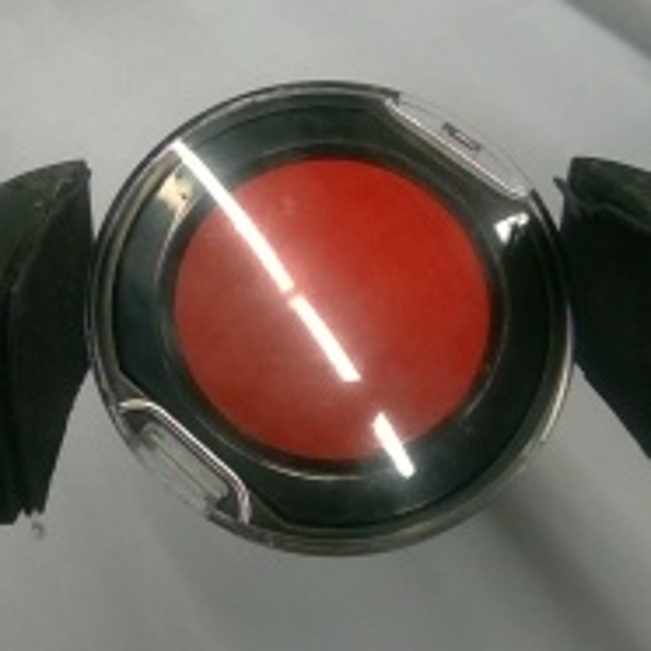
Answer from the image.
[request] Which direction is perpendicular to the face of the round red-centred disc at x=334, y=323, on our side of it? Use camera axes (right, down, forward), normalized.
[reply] (0.04, -0.23, -0.97)
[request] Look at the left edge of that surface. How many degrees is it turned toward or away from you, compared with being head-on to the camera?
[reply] toward by 3 deg
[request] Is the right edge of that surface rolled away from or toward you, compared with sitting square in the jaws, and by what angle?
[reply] toward by 2 deg
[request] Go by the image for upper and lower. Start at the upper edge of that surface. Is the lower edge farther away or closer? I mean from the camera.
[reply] closer
